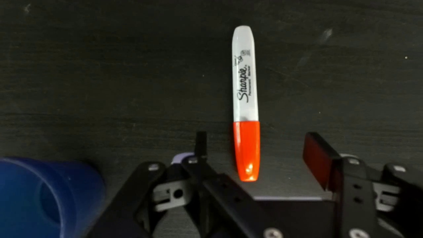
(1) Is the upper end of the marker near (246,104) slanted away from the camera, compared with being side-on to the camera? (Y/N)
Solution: Y
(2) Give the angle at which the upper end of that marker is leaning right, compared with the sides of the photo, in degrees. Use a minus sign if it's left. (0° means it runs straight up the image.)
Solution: -2
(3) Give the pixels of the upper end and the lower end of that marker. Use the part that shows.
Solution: (243,25) and (248,181)
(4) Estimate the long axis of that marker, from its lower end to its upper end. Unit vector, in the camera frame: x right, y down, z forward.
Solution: (-0.02, -0.99, 0.13)
